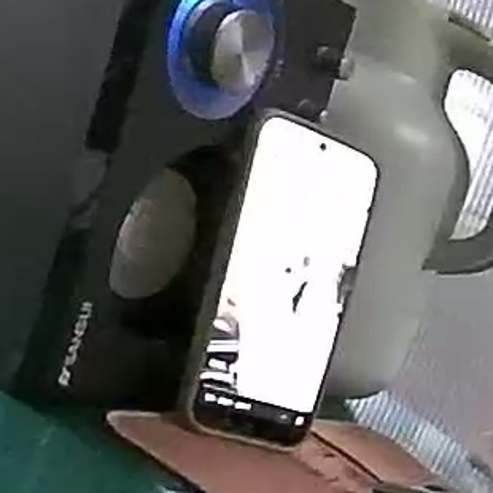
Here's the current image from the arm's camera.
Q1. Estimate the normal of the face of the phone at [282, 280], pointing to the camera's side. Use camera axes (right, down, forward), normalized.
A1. x=0.59, y=0.19, z=-0.79

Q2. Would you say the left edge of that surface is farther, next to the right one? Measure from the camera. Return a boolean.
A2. false

